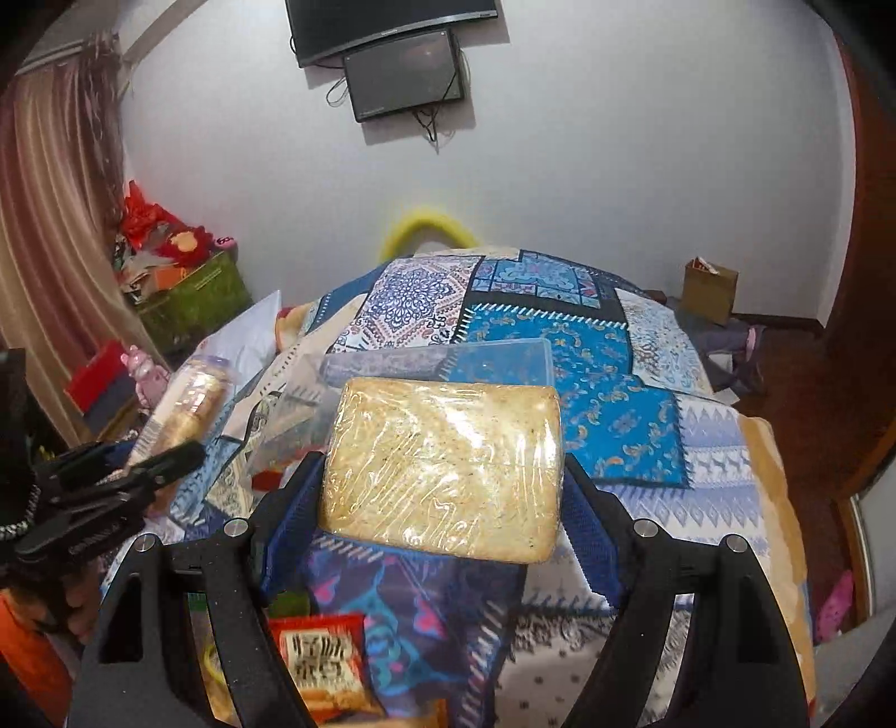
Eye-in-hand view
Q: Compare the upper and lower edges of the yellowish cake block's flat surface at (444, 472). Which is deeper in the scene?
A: Upper
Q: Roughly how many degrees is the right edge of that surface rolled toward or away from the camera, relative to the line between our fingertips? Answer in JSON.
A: {"direction": "toward", "degrees": 8}
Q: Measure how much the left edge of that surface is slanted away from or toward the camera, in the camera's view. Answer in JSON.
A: {"direction": "away", "degrees": 6}
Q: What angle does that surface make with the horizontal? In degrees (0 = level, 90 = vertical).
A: 26°
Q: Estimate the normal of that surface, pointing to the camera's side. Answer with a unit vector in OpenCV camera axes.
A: x=-0.10, y=-0.44, z=-0.89
